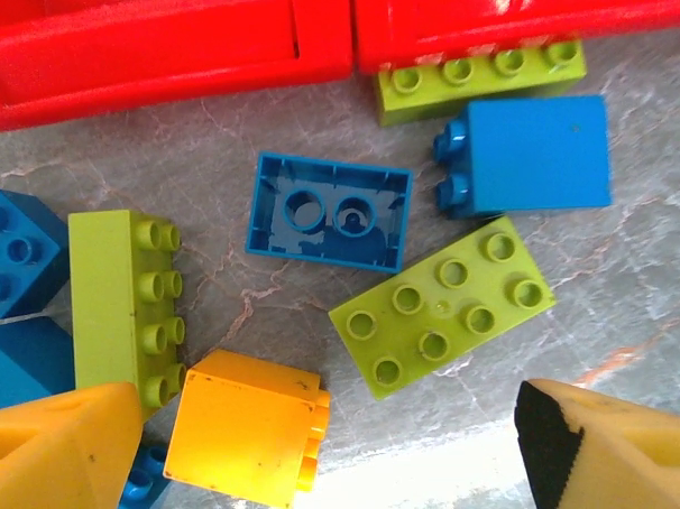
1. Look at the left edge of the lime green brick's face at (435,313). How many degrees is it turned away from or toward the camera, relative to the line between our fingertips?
away by 2°
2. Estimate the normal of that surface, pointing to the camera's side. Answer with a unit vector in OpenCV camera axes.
x=0.00, y=-0.02, z=-1.00
